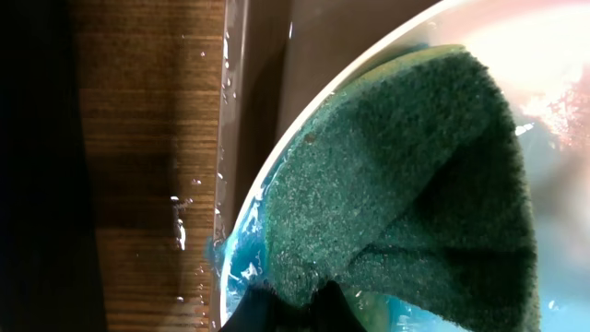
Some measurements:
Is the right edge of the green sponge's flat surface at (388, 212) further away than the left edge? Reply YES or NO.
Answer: YES
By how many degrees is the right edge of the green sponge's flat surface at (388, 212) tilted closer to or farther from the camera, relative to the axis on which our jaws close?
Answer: Farther by 17 degrees
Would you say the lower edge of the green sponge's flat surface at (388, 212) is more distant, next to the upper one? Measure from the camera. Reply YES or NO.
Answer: YES
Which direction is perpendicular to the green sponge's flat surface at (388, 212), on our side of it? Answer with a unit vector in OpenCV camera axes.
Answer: (0.29, 0.17, -0.94)
